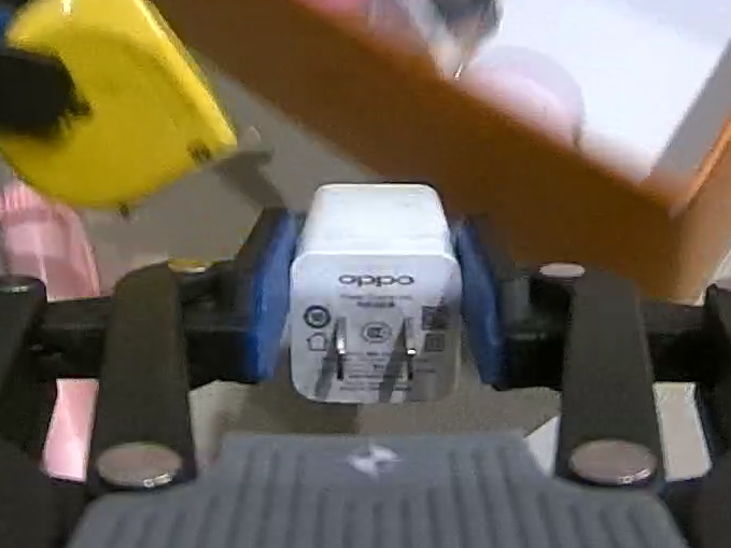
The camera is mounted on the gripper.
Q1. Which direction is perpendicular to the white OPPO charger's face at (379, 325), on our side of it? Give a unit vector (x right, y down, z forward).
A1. x=-0.03, y=0.49, z=-0.87

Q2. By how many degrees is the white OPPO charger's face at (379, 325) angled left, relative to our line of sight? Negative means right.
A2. 1

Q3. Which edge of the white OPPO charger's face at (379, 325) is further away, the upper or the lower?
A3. Lower.

